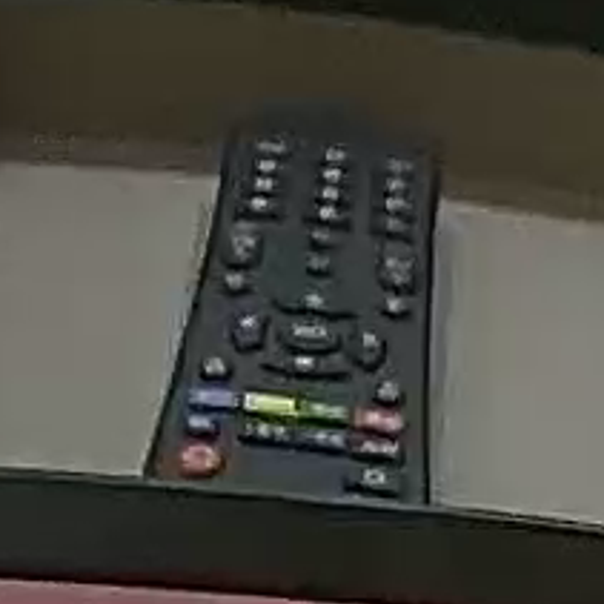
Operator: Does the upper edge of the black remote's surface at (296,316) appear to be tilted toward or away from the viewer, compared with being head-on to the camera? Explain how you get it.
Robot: Normal (right, down, forward): [0.12, -0.85, -0.51]
Result: Away.
